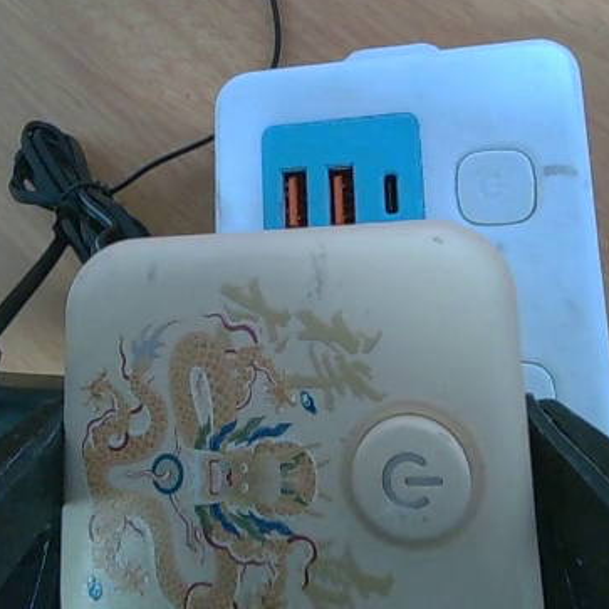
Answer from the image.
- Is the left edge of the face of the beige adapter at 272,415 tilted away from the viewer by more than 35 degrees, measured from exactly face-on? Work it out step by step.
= Normal (right, down, forward): x=-0.18, y=0.00, z=-0.98
Result: nope
